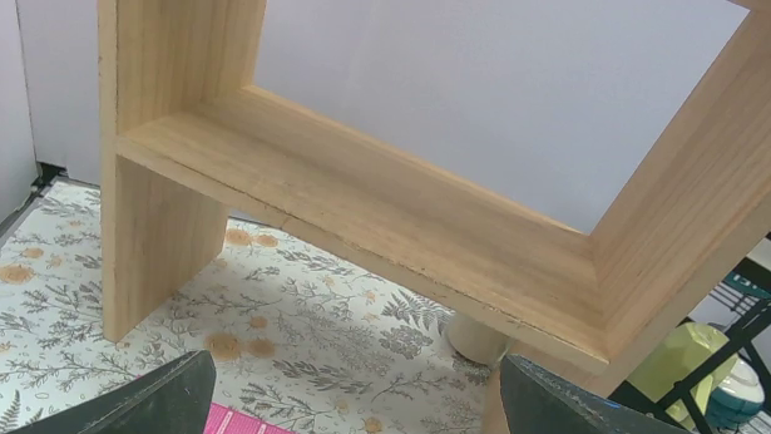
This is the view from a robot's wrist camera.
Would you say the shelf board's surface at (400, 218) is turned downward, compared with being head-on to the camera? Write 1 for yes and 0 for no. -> 0
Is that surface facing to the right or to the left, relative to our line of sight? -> Right
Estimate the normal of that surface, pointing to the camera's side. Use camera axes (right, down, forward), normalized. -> [0.33, -0.82, -0.46]
